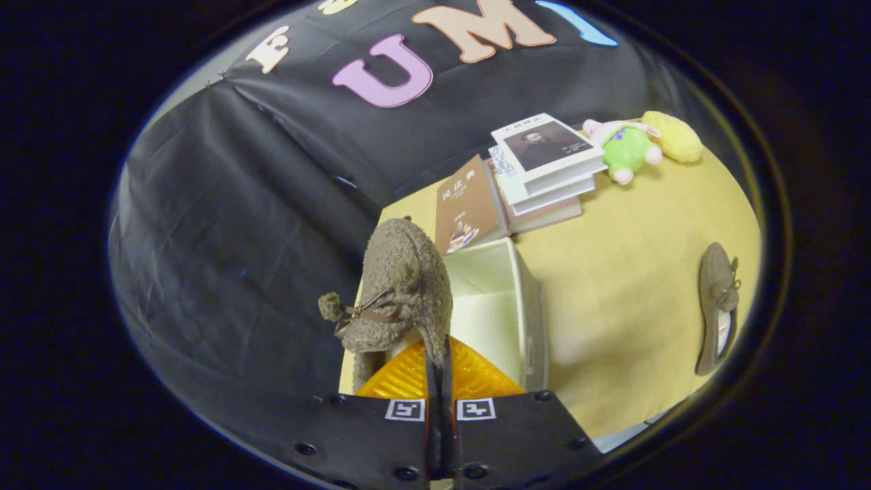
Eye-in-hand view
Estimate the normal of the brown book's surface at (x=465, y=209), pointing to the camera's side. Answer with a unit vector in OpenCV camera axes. x=-0.78, y=-0.39, z=-0.48
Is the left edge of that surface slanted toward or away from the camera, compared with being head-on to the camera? away from the camera
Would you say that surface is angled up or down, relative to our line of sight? up
